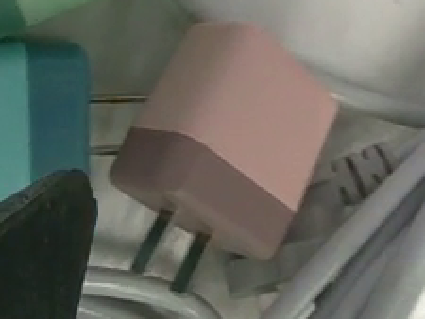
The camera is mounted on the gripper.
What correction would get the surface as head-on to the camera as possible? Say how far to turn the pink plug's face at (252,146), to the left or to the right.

Turn it left by 37 deg.

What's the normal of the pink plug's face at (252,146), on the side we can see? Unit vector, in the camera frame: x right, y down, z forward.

[0.57, 0.04, -0.82]

